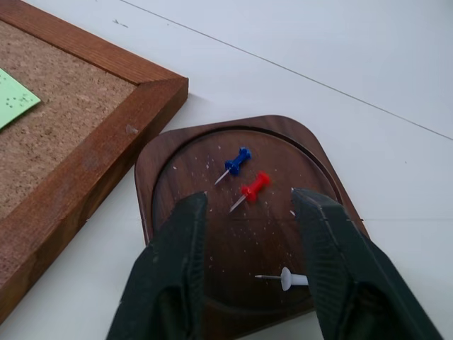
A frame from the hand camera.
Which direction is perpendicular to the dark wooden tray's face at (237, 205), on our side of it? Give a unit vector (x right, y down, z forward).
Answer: [0.19, -0.46, -0.87]
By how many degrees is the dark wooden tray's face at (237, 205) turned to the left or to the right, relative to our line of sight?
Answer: 14 deg right
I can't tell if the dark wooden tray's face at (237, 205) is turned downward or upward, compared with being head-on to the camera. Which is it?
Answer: Up
